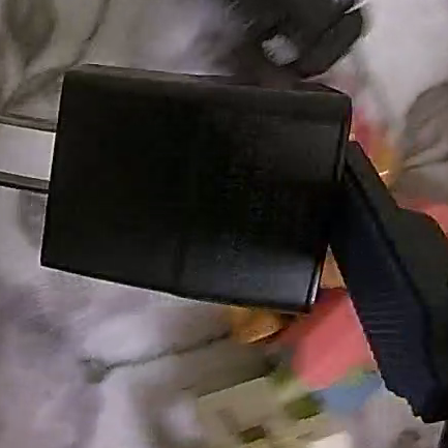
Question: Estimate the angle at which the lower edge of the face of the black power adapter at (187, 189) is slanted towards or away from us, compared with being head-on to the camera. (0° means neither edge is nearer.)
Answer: 12 degrees away from us

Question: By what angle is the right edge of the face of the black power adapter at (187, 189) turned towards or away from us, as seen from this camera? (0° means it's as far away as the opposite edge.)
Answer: 5 degrees towards us

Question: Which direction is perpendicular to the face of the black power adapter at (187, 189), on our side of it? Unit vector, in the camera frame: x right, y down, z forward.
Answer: x=-0.03, y=0.26, z=-0.97

